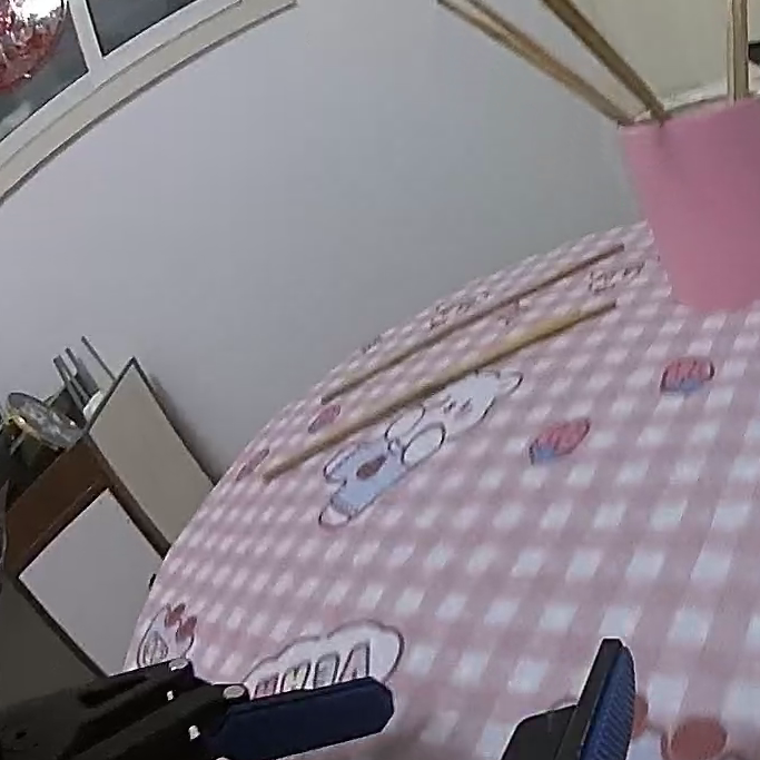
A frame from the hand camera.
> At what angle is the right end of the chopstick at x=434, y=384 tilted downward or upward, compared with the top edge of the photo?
up by 27°
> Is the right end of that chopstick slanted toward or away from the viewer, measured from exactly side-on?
toward
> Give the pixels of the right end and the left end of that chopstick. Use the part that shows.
x=613, y=300 and x=263, y=478
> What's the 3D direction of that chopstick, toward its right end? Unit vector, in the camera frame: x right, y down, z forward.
[0.87, -0.43, -0.25]
